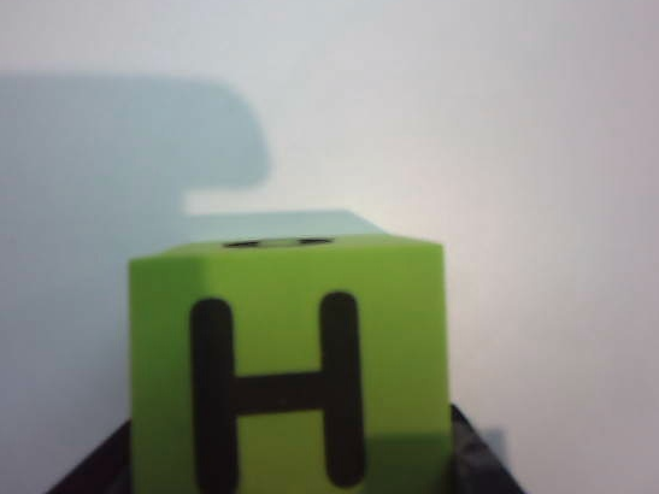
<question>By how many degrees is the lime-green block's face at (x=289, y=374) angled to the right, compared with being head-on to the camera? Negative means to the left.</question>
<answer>0</answer>
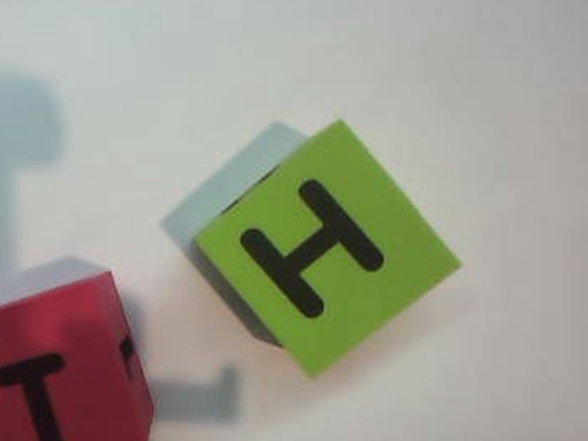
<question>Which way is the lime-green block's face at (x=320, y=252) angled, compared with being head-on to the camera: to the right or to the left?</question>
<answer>right</answer>
